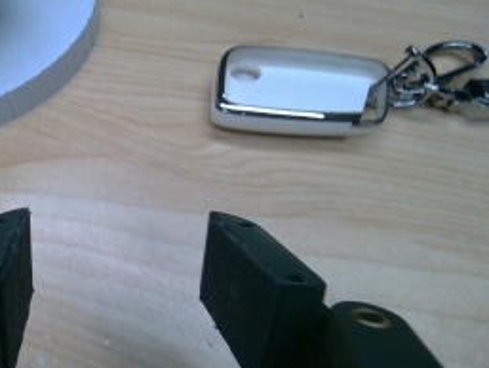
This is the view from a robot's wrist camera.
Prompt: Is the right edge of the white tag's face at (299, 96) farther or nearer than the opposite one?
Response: Farther

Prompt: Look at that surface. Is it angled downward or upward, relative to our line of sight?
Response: Upward

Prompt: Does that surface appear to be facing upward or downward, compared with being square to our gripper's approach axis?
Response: Upward

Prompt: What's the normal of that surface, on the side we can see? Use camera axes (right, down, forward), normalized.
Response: x=0.26, y=-0.54, z=-0.80

